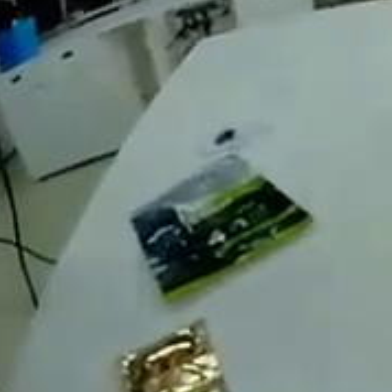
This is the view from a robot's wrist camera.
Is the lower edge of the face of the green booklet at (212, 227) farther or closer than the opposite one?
Closer

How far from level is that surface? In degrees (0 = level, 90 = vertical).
1 degree

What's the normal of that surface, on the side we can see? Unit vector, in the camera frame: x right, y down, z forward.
x=-0.37, y=-0.82, z=-0.45

